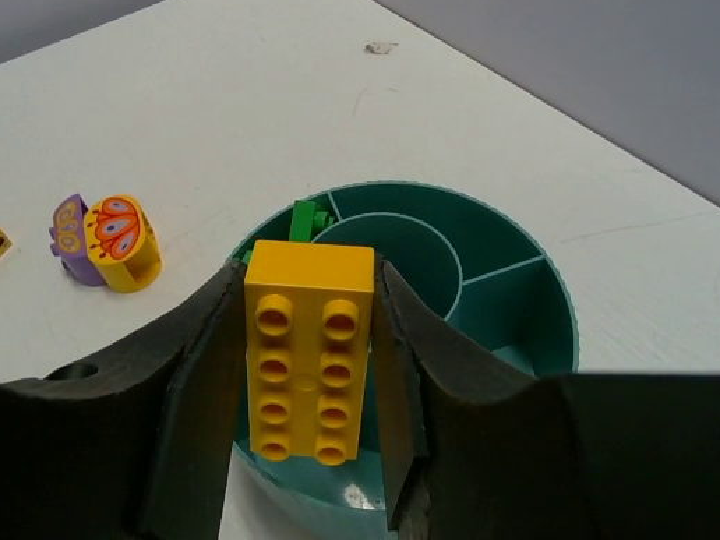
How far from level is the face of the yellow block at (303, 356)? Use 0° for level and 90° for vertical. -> 72°
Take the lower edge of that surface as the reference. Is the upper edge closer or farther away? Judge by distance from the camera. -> closer
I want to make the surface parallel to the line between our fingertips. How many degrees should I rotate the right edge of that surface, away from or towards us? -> turn it 2° away from us
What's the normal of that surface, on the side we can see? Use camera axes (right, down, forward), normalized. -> (0.01, 0.59, -0.81)
